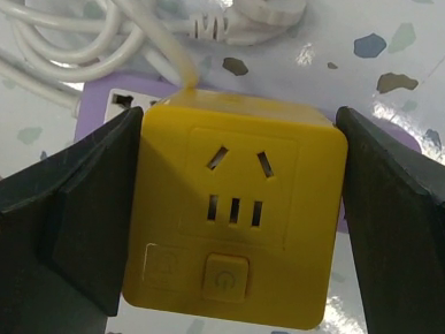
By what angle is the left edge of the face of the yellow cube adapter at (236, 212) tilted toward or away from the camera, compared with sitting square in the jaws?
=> away by 1°
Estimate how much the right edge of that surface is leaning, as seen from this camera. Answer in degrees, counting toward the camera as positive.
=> 2
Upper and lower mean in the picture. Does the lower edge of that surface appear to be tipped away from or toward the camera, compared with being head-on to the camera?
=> away
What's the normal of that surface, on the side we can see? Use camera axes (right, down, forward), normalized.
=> (-0.07, 0.22, -0.97)
